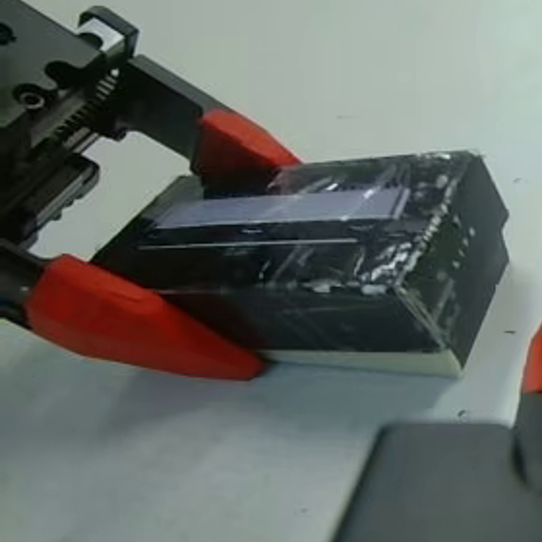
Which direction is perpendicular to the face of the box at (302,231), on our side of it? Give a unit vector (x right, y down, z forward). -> [-0.55, -0.65, -0.52]
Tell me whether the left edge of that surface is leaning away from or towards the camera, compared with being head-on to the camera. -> away
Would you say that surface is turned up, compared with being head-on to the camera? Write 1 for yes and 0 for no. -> 1
